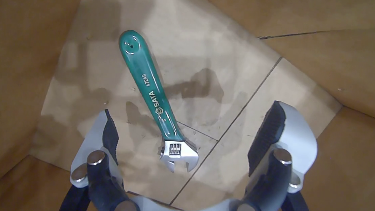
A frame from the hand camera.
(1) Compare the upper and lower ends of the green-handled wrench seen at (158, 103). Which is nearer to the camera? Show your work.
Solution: Ends: upper (127, 30); lower (187, 172)
Axis, lower to upper (right, down, forward): x=-0.30, y=-0.87, z=-0.39
Result: the upper end
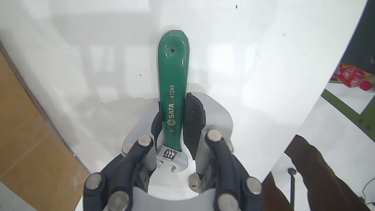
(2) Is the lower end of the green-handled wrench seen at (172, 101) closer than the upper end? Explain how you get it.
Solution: Ends: lower (170, 171); upper (173, 30)
Axis, upper to lower (right, down, forward): x=-0.07, y=0.84, z=0.54
Result: no
